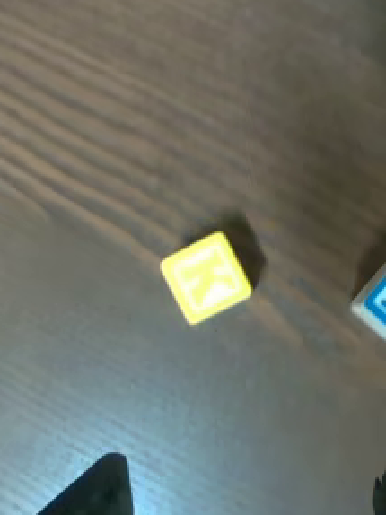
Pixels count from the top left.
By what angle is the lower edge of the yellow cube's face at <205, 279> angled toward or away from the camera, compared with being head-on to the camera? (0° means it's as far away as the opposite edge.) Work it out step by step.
Normal (right, down, forward): [-0.05, -0.14, -0.99]
Result: 6° toward the camera.
